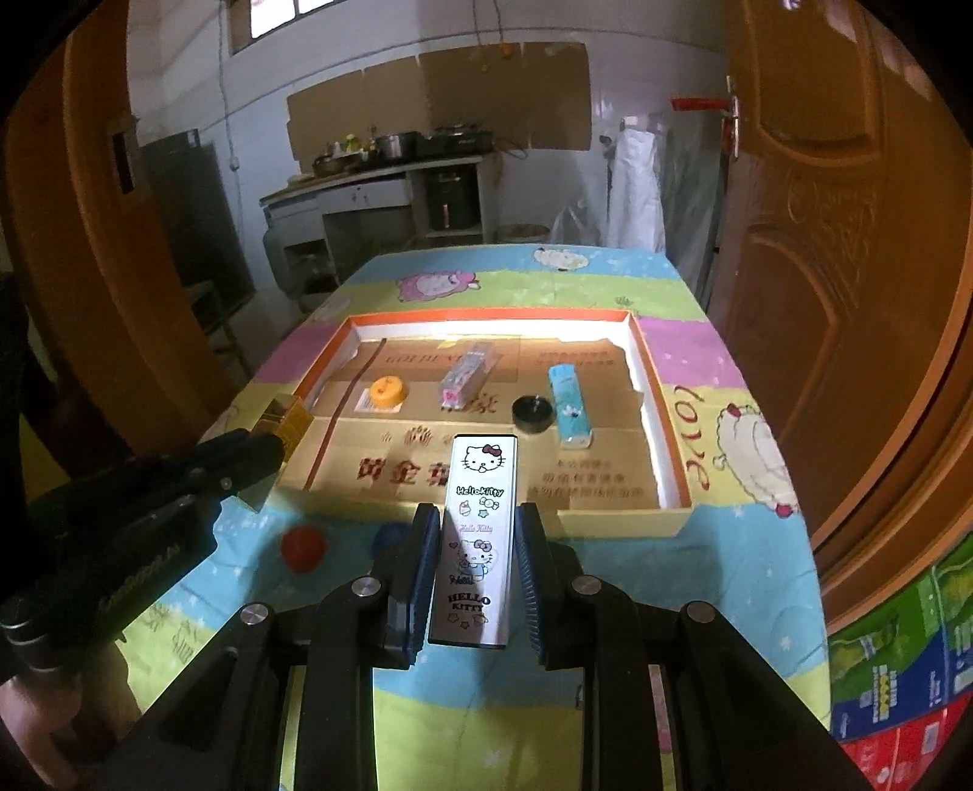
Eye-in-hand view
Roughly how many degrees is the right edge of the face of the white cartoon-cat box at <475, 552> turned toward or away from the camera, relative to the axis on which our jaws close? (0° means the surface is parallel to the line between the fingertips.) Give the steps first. Normal (right, down, forward): (-0.08, -0.64, -0.77)
Line between the fingertips: (1.00, 0.00, 0.02)
Result: 6 deg toward the camera
